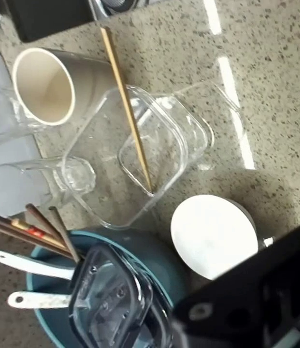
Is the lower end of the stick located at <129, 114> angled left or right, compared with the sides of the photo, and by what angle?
16 degrees right
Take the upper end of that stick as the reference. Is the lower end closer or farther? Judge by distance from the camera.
farther
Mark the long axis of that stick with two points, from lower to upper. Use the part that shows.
<152, 191> and <104, 27>
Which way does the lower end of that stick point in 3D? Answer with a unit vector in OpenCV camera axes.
[0.15, 0.60, 0.79]
